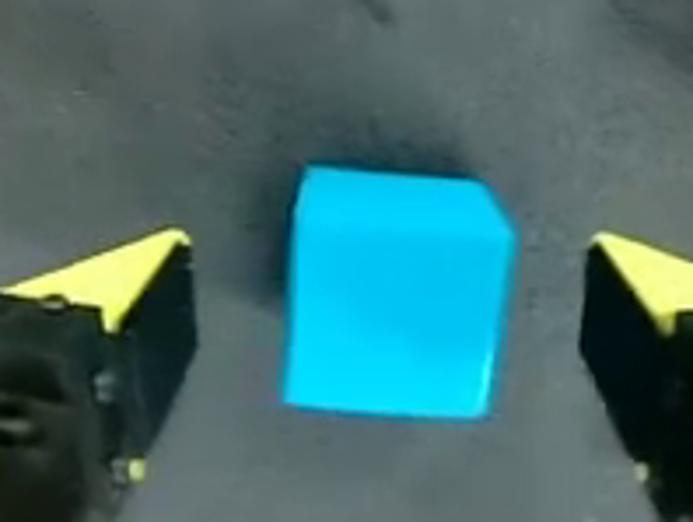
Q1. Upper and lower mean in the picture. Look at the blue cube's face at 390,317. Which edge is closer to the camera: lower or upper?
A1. upper

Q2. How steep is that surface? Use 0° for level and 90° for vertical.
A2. 7 deg

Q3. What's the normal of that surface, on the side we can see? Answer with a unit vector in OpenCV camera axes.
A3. x=-0.03, y=0.23, z=-0.97

